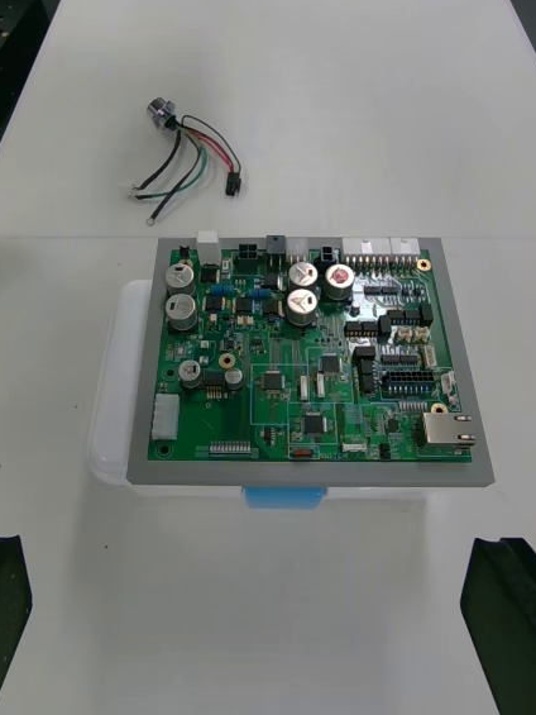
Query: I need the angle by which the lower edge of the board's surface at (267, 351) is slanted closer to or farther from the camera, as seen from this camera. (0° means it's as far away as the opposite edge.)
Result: closer by 26°
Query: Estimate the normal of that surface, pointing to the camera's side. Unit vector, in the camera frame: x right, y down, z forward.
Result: x=0.01, y=-0.42, z=-0.91
